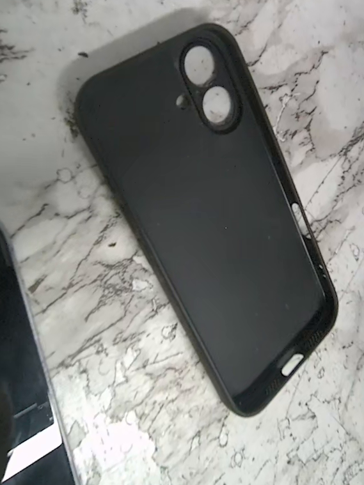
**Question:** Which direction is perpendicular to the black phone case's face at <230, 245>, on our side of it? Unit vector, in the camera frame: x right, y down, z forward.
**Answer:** [0.46, 0.12, -0.88]

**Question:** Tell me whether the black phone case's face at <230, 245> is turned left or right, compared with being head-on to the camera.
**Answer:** right

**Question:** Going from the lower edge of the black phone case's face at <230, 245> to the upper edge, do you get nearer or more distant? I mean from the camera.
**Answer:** nearer

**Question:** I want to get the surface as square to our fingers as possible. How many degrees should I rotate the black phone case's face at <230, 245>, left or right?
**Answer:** turn it 35 degrees left

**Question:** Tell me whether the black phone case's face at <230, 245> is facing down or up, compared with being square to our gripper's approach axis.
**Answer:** up

